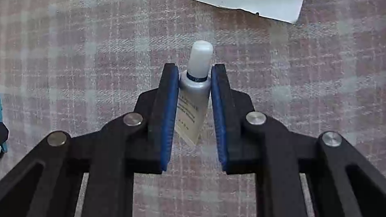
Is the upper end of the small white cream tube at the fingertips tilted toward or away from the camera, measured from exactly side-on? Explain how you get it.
Ends: upper (x=203, y=40); lower (x=185, y=146)
Axis, lower to upper (right, down, forward): x=0.13, y=-0.78, z=-0.62
Result: toward
